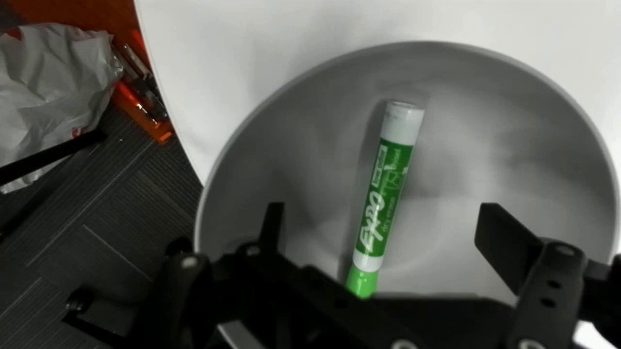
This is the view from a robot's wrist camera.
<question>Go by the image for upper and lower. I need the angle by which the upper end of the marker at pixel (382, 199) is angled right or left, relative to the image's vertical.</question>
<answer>Right by 14 degrees.</answer>
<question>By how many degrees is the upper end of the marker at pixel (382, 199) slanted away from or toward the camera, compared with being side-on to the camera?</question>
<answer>Toward by 28 degrees.</answer>
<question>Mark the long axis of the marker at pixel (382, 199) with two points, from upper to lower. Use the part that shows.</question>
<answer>(406, 102) and (357, 296)</answer>
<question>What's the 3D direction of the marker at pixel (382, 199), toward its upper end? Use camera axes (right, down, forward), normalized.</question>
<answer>[0.14, -0.90, -0.41]</answer>
